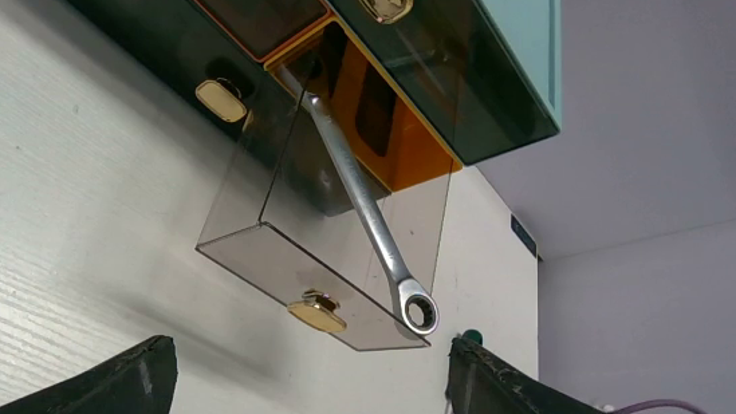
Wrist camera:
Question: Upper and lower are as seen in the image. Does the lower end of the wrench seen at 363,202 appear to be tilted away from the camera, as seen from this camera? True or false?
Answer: false

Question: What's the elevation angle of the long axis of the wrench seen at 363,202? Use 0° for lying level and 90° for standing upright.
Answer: 13 degrees

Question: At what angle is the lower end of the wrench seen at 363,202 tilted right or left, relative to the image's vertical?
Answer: 26 degrees right

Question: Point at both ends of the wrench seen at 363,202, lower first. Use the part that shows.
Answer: 426,334 and 295,60

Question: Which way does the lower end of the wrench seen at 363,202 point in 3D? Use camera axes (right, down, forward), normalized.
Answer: x=0.43, y=0.88, z=-0.23

